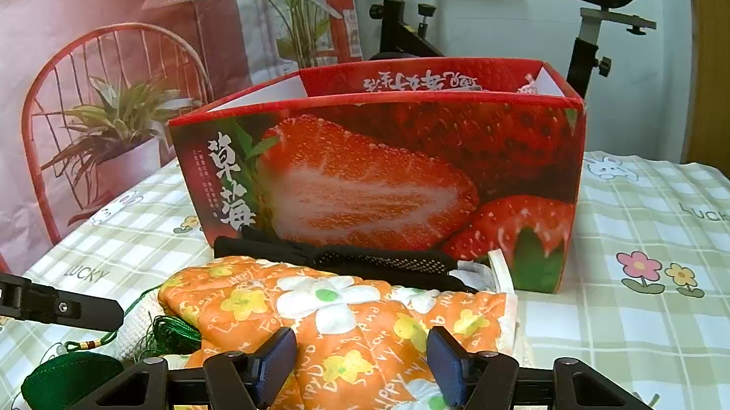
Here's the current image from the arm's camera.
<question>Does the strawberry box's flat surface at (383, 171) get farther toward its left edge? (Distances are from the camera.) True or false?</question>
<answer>true</answer>
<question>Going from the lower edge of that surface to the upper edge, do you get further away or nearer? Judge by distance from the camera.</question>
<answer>nearer</answer>
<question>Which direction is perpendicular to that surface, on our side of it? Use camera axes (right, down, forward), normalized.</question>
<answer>[-0.37, 0.46, -0.81]</answer>
